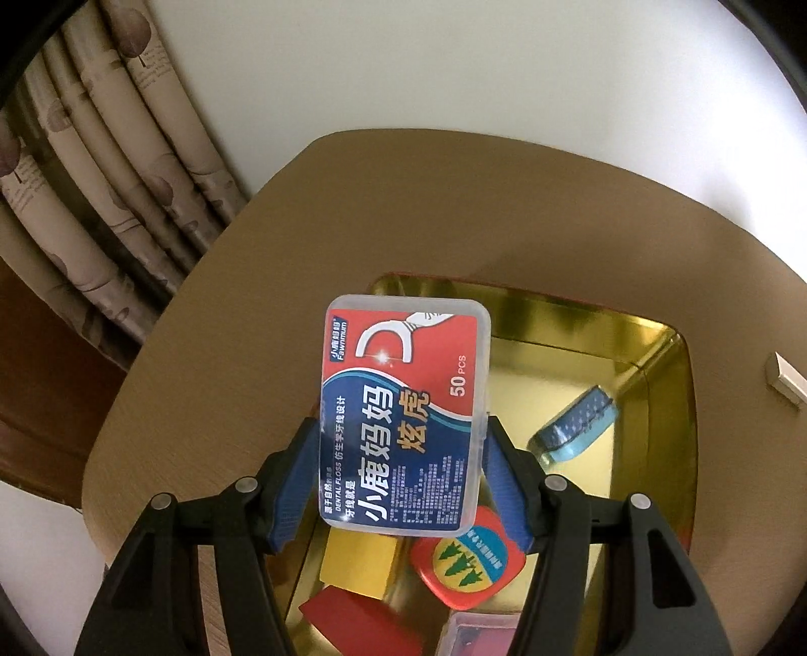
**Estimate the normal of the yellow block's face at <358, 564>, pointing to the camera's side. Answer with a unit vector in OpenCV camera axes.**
[-0.19, -0.47, -0.86]

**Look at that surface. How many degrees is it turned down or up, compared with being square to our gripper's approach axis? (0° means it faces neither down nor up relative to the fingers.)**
Up by 41°.

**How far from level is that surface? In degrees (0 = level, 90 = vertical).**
4°.

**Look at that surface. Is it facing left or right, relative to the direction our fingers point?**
Left.

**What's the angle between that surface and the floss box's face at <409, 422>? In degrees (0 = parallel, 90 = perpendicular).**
16°.

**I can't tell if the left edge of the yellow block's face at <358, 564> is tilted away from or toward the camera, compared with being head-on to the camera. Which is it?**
Away.

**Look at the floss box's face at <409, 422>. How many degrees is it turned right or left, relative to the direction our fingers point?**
Left by 8°.

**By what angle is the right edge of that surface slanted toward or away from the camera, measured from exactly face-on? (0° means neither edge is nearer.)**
Toward by 5°.

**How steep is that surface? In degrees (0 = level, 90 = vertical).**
19°.

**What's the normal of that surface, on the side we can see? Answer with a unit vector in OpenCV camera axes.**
[-0.11, -0.22, -0.97]

